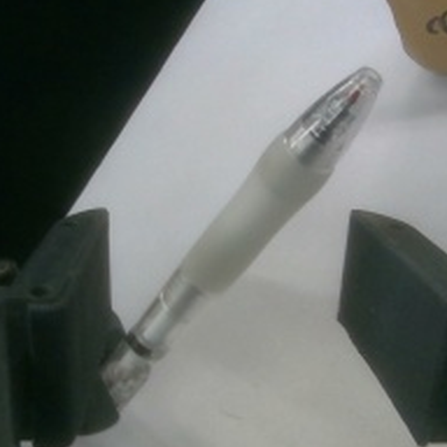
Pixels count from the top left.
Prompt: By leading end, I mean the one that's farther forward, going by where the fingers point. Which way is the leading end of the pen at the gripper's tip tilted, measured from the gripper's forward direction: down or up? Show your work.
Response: Ends: lower (101, 391); upper (377, 73)
Axis, upper to lower (right, down, forward): [-0.48, 0.59, 0.65]
Fingers: [-0.08, -0.33, 0.94]
Result: Down

